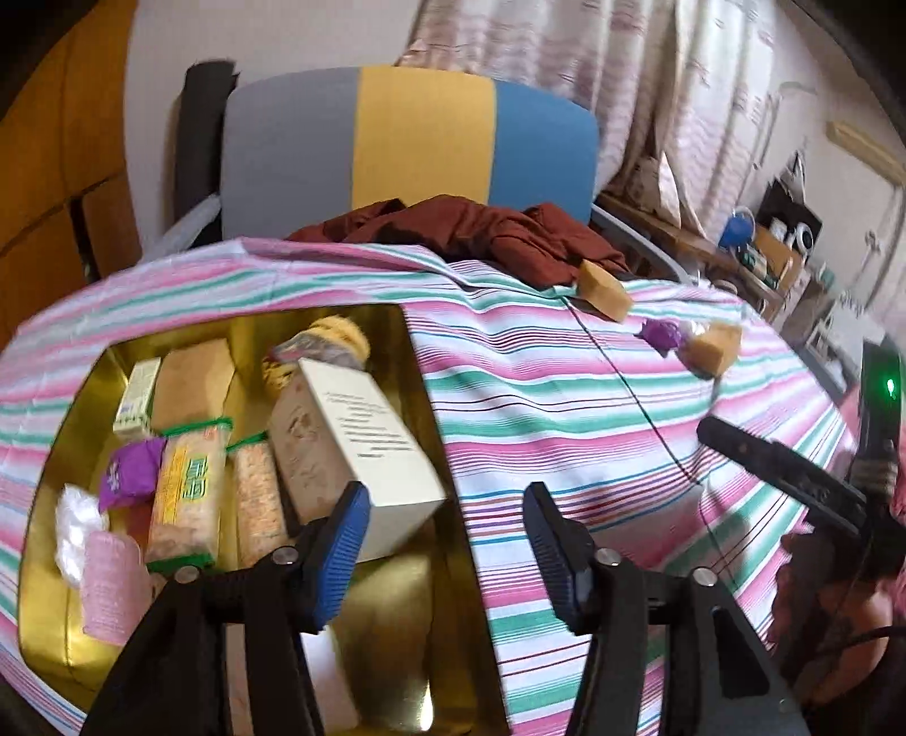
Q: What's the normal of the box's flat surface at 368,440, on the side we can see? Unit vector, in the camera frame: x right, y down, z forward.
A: x=0.47, y=-0.79, z=-0.39
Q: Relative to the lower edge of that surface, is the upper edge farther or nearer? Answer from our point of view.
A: Farther
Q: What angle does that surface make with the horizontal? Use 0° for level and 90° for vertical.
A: 24°
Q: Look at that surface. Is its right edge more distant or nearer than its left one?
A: More distant
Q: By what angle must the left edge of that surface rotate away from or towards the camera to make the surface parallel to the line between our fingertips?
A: Turn it 27° away from the camera
